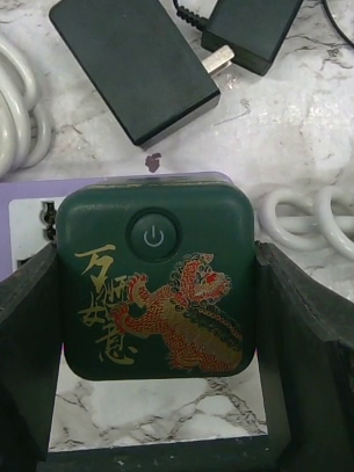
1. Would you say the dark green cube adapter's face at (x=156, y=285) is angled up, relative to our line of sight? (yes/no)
no
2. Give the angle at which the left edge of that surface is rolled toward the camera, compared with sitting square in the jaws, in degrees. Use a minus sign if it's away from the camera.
2
